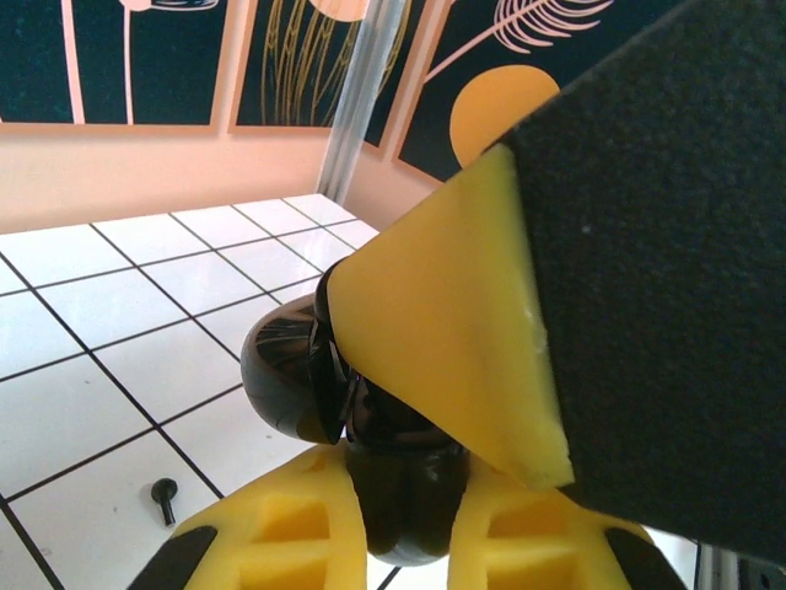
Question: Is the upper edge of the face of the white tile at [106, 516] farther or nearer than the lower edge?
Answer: Farther.

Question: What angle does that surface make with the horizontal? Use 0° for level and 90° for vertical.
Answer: 0 deg.

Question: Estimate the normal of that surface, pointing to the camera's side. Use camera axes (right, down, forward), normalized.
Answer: (0.33, -0.81, -0.49)

